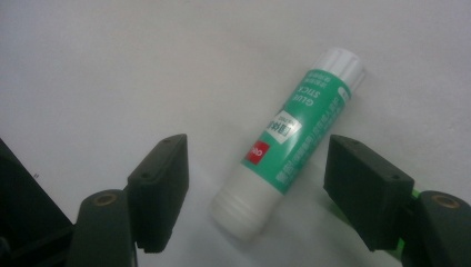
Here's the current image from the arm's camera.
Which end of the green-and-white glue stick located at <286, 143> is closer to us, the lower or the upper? Lower
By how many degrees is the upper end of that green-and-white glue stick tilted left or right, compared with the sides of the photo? 35 degrees right
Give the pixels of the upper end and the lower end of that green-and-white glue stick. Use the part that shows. <350, 52> and <225, 228>
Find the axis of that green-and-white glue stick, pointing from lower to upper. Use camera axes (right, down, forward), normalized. x=0.59, y=-0.79, z=0.12
